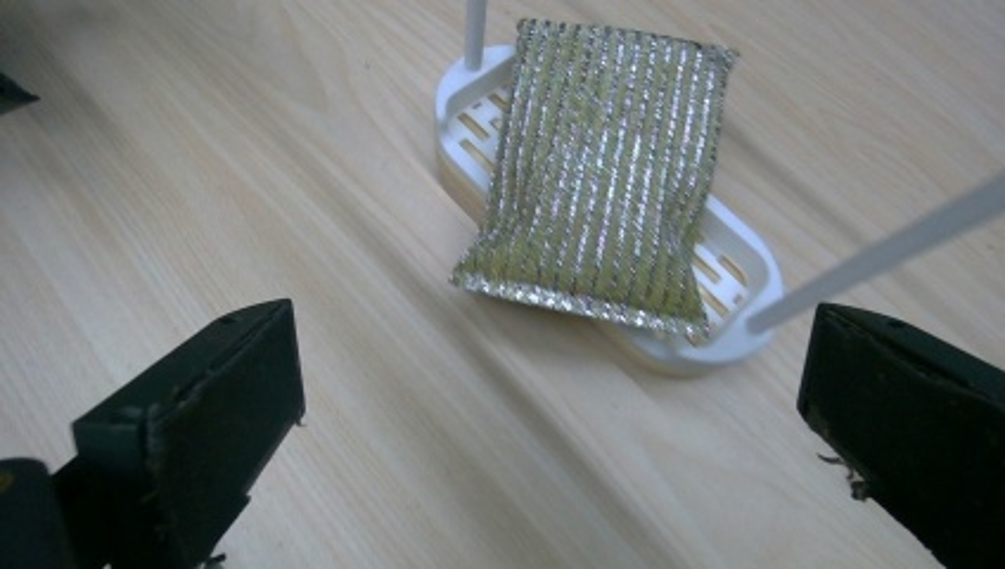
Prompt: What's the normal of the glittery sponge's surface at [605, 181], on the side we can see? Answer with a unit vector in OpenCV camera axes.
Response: (-0.03, -0.28, -0.96)

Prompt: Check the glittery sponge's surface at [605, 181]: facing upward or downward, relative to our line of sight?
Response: Upward

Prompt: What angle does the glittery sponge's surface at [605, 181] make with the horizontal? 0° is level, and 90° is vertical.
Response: 8 degrees

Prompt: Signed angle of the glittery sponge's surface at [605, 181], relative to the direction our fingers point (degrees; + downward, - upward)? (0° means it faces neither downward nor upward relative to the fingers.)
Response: -34

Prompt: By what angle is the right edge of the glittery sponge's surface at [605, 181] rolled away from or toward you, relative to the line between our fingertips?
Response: Toward me by 2 degrees

